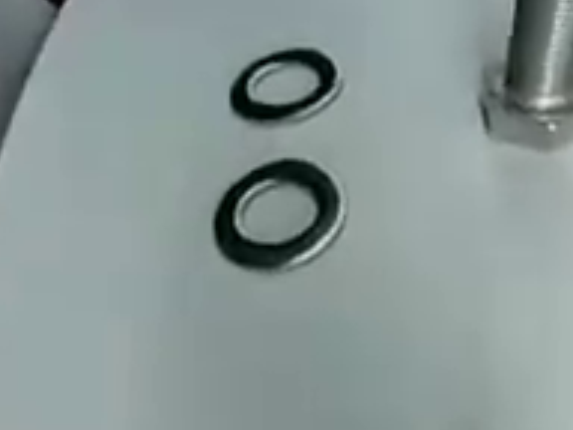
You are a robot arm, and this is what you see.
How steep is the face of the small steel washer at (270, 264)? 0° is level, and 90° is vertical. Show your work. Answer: Normal (right, down, forward): x=-0.22, y=-0.59, z=-0.77
Up: x=-0.21, y=-0.60, z=-0.77
Result: 1°
